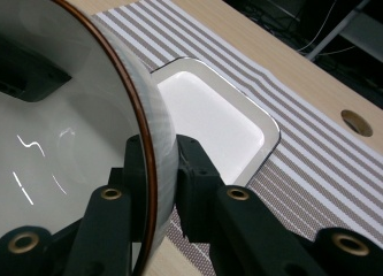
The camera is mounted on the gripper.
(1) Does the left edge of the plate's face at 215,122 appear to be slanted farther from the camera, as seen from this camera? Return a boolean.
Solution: false
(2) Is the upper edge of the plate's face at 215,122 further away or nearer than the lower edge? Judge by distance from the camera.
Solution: further away
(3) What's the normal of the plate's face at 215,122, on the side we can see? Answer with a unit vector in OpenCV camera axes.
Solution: (0.40, -0.54, -0.74)
